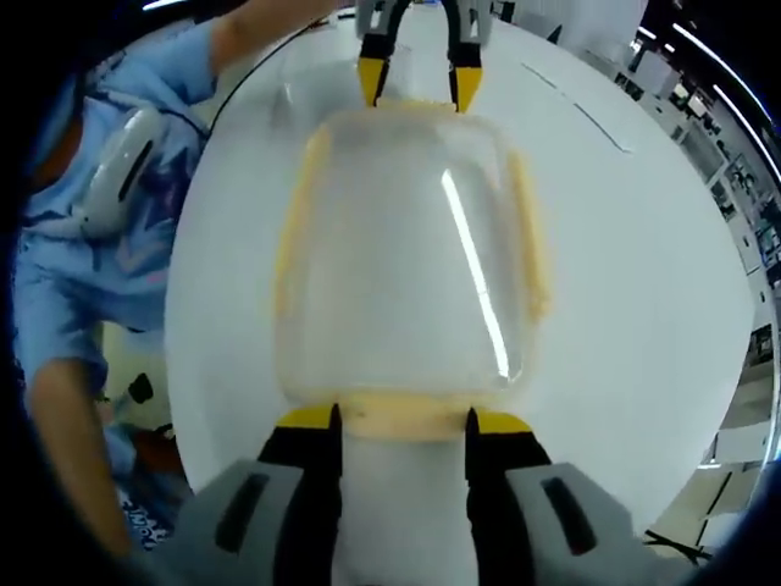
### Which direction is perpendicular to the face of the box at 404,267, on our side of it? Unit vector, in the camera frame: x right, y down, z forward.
(-0.03, -0.34, -0.94)

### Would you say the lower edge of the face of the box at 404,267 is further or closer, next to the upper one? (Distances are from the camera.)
closer

